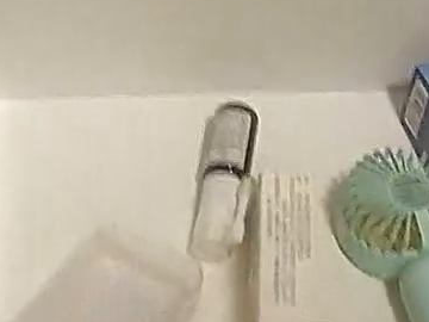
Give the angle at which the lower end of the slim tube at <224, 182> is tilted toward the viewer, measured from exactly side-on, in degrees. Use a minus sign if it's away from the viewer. 30
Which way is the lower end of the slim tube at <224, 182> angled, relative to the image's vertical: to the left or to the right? to the left
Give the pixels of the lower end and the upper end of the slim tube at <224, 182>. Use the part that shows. <210, 263> and <237, 100>
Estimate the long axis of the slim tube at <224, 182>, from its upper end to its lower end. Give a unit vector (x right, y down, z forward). [-0.15, 0.84, -0.51]
